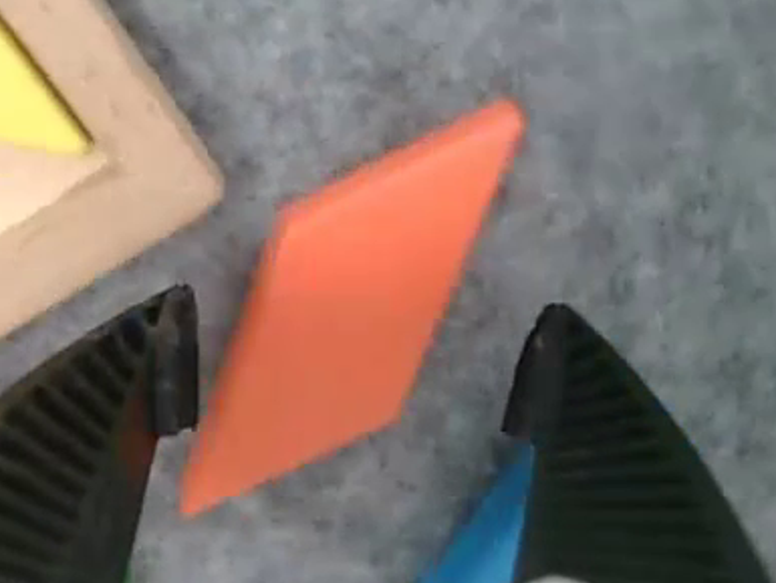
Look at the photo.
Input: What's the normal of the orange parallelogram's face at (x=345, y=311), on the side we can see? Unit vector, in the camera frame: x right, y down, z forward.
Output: x=0.21, y=0.50, z=-0.84
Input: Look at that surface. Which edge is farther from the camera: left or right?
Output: Right
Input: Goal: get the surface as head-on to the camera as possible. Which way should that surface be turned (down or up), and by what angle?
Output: Turn it 32 degrees up
